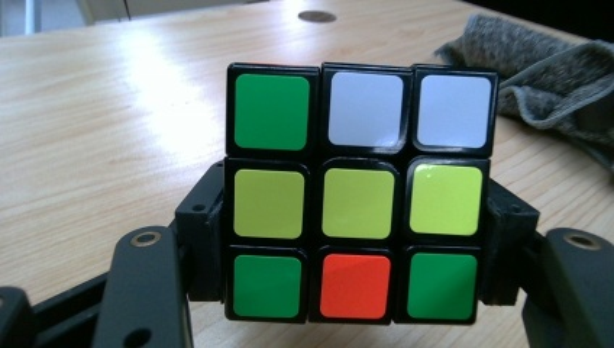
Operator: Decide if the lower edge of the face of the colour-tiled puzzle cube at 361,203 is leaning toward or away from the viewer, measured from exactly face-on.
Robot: Away
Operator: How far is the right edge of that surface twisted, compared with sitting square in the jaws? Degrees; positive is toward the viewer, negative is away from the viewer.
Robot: 3
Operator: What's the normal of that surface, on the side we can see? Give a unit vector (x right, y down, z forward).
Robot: x=-0.04, y=0.10, z=-0.99
